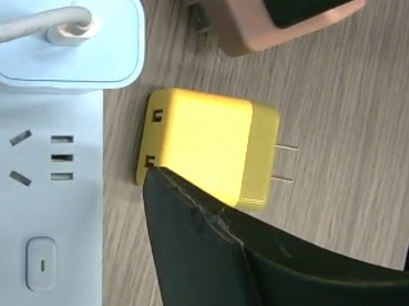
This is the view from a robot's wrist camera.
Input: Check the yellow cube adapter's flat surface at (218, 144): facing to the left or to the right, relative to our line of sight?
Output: Right.
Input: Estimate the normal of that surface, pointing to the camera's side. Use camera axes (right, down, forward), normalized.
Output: [0.42, 0.01, -0.91]
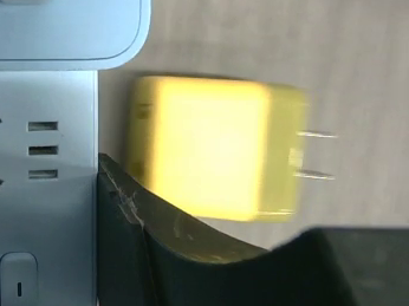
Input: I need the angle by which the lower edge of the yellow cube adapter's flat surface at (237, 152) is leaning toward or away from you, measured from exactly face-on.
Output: 7 deg away.
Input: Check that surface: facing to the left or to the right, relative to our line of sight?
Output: Right.
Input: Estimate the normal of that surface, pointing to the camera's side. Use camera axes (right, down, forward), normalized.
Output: [0.35, 0.12, -0.93]
